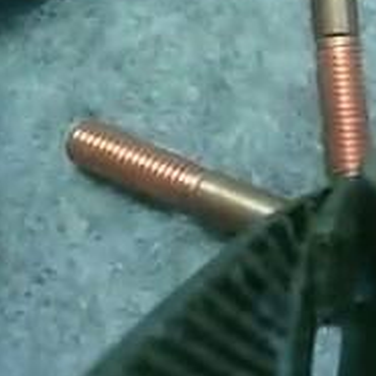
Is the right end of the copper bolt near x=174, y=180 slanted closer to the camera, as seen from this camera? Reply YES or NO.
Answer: YES
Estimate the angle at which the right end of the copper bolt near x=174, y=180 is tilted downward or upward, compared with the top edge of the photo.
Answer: downward by 22°
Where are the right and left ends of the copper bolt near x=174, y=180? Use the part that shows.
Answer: x=275, y=222 and x=67, y=137
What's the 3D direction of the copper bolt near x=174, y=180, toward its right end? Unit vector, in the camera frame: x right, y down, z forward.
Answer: x=0.86, y=0.39, z=-0.32
